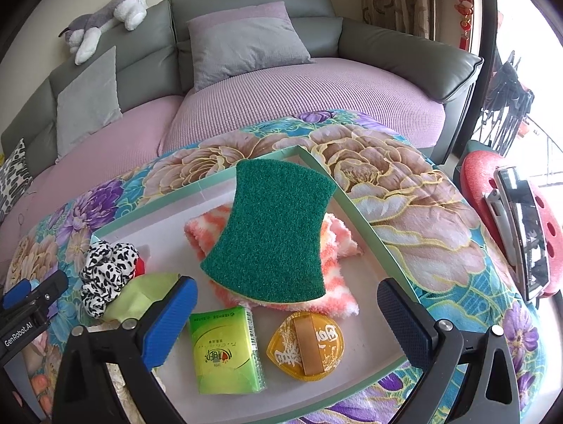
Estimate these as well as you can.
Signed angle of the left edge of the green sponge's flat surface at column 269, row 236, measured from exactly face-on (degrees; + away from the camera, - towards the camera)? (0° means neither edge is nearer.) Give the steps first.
Normal (right, down, forward): x=0.11, y=-0.43, z=-0.90
Result: -4
